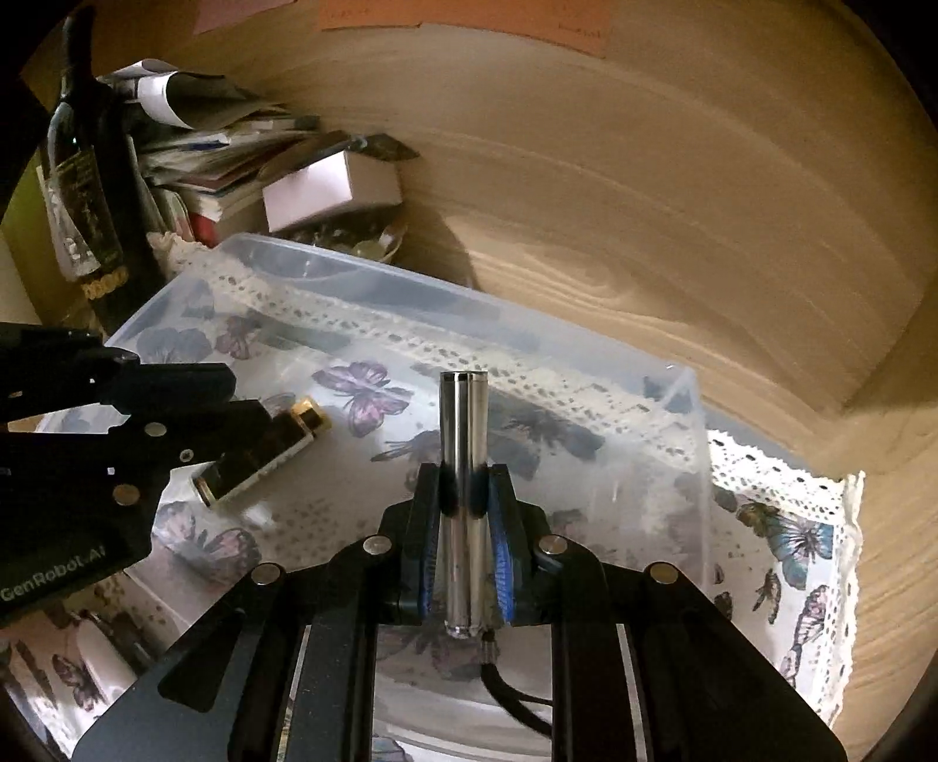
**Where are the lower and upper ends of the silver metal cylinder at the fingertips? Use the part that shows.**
(x=466, y=637) and (x=463, y=372)

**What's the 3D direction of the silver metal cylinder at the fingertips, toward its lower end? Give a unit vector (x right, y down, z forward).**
[0.02, 1.00, 0.00]

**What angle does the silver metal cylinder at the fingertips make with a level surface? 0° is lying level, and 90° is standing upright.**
39°

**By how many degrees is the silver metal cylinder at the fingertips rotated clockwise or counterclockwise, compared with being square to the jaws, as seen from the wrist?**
1° counterclockwise

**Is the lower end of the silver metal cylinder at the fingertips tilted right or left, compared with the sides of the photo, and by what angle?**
1° right

